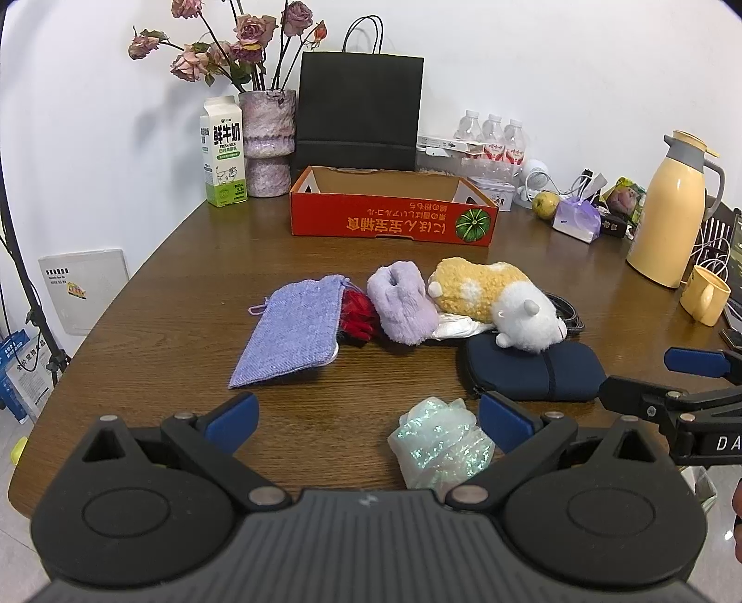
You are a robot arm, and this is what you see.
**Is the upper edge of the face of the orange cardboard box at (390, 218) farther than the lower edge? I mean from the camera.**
Nope.

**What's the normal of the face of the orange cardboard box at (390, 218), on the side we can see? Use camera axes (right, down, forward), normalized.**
(0.03, 0.57, -0.82)

